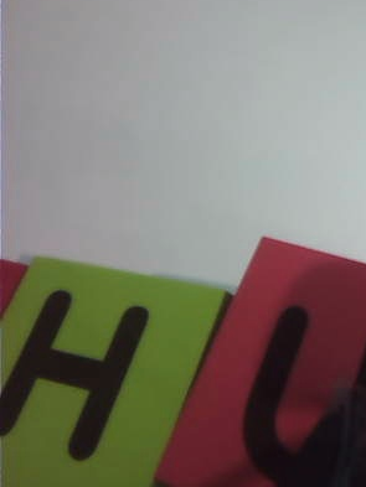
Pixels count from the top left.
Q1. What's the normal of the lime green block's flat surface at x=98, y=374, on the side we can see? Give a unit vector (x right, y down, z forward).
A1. x=-0.45, y=-0.41, z=-0.79

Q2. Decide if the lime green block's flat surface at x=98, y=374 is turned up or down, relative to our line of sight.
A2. Up

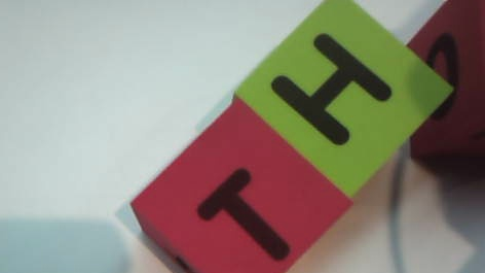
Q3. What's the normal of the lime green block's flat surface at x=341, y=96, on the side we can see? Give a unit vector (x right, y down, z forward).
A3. x=0.12, y=-0.34, z=-0.93

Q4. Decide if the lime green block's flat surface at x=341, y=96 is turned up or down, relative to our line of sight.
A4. Up

